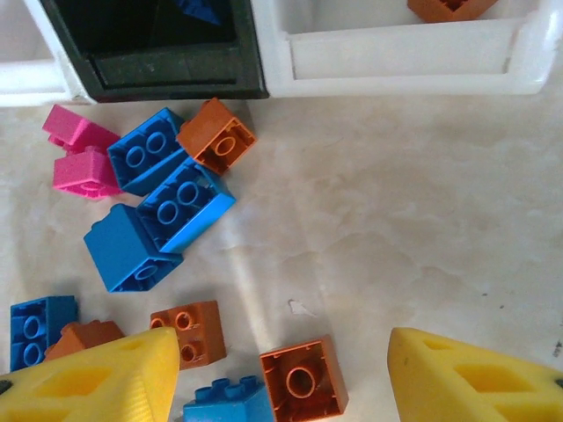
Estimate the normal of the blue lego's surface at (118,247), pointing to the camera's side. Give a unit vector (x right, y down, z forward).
[-0.33, -0.19, -0.93]
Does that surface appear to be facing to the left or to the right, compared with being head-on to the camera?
Left.
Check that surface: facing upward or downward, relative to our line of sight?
Up.
